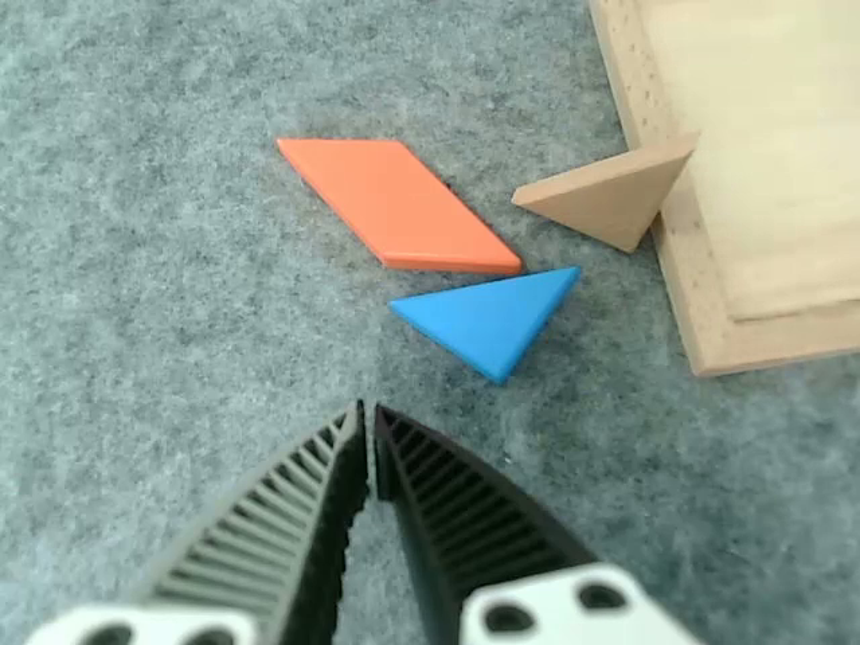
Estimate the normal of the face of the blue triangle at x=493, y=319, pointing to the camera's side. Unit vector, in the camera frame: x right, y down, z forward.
[-0.07, -0.28, -0.96]

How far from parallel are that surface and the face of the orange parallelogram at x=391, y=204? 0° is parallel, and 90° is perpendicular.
1 degree

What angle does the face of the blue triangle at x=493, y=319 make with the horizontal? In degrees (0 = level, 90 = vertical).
2 degrees

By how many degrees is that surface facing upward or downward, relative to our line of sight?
17 degrees up

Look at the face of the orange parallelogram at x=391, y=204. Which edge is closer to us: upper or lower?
Lower

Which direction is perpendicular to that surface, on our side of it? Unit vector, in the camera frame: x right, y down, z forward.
[-0.06, -0.28, -0.96]

